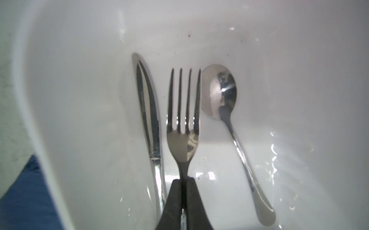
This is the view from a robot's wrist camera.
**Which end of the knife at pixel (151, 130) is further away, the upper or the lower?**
Lower

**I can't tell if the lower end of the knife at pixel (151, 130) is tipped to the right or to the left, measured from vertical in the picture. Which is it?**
Right

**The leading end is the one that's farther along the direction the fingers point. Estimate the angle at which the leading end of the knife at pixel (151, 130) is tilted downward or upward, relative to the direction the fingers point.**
73° up

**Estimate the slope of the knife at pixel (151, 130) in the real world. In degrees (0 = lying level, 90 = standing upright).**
0°

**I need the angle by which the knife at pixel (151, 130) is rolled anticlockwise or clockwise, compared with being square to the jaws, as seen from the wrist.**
6° anticlockwise

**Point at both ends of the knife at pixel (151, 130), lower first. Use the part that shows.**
(164, 217) and (140, 53)

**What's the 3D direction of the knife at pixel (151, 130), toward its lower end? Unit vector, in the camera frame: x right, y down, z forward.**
x=0.10, y=0.97, z=0.20

